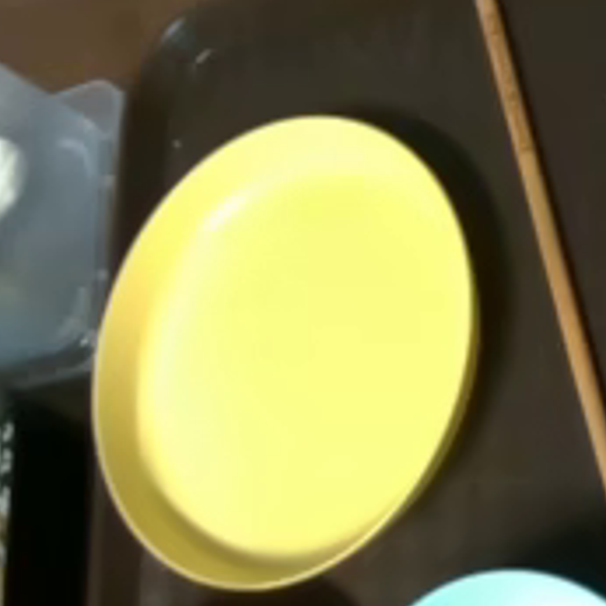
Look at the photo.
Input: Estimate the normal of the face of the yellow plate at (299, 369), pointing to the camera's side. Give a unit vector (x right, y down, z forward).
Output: [-0.62, -0.25, -0.74]
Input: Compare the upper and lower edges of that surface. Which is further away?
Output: Upper
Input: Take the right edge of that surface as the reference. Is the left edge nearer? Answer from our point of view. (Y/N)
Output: N
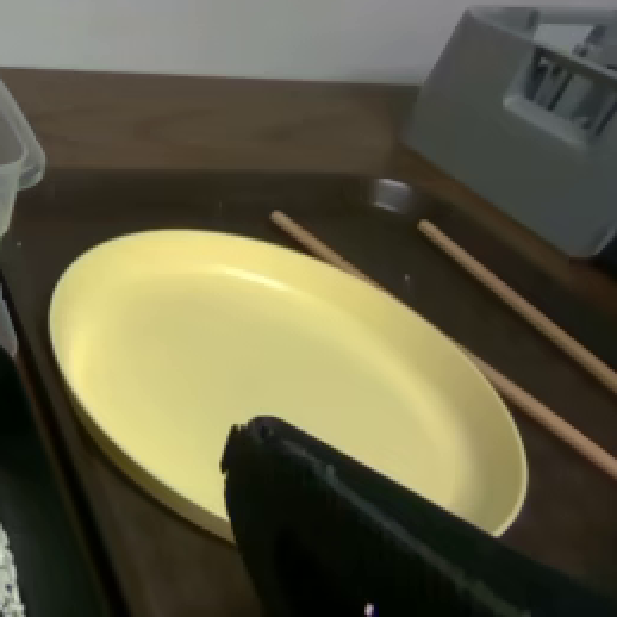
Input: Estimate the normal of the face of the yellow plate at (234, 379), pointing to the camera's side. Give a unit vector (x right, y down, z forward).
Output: [0.37, -0.75, -0.54]
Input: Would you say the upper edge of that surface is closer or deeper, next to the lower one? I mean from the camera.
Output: Deeper
